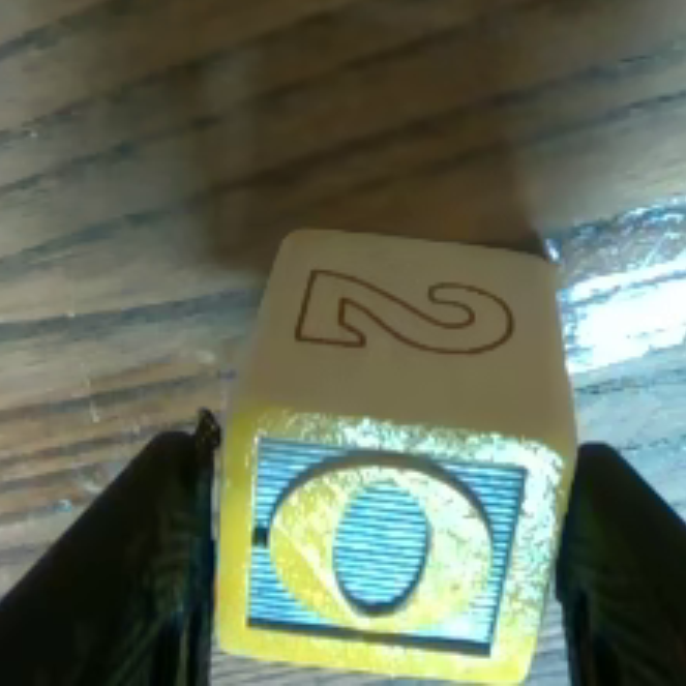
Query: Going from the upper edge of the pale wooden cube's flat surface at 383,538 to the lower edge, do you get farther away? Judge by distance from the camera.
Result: yep
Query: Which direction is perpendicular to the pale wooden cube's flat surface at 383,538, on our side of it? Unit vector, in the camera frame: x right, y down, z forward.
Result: x=-0.12, y=0.47, z=-0.87
